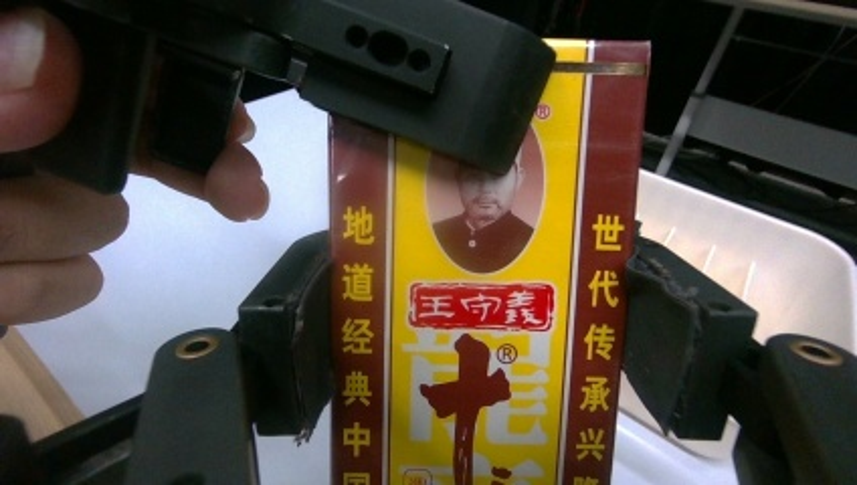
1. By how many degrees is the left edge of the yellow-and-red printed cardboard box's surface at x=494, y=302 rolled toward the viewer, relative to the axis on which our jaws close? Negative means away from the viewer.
0
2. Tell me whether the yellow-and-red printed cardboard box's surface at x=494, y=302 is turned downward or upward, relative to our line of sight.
Down.
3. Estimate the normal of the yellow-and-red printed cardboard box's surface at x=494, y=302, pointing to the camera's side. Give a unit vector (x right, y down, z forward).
[0.00, 0.13, -0.99]
